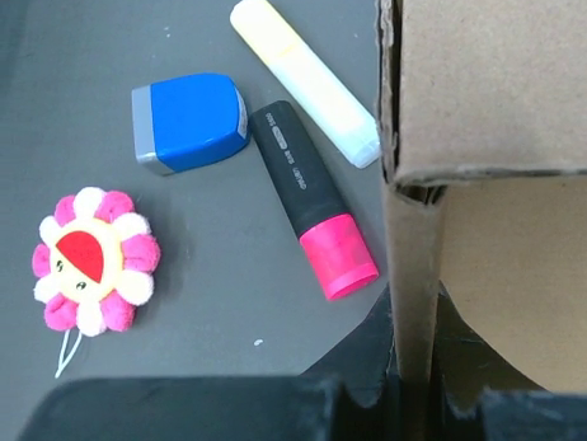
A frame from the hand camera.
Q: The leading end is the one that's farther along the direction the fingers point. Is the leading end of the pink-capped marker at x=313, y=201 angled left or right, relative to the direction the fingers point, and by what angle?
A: 28° left.
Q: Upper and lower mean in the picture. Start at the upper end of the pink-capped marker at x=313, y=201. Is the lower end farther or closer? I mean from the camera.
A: Closer.
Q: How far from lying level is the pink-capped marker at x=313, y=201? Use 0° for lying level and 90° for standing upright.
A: 2°.
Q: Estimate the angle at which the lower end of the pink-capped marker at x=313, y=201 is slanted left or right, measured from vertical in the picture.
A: 24° right.
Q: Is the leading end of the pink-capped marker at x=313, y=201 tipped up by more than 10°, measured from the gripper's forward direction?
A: Yes.
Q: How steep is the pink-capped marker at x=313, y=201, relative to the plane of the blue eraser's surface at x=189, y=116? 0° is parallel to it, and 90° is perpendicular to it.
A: 5°.
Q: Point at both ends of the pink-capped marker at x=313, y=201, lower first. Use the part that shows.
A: x=354, y=292 and x=270, y=105
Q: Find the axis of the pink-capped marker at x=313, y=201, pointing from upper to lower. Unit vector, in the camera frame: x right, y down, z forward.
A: x=0.35, y=0.84, z=-0.42
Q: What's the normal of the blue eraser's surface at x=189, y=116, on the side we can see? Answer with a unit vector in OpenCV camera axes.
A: x=-0.22, y=-0.27, z=-0.94
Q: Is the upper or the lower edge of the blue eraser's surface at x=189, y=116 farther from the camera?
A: Upper.
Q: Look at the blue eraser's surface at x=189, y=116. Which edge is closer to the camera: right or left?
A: Right.
